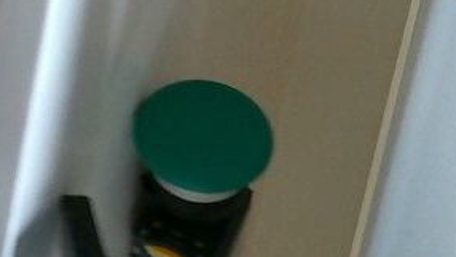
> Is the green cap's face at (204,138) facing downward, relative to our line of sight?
No
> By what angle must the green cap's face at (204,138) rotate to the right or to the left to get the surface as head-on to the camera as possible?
Turn it left by 7 degrees
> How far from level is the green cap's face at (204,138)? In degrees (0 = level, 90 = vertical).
78 degrees
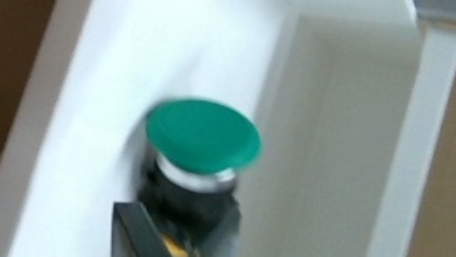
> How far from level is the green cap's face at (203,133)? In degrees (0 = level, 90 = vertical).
76 degrees
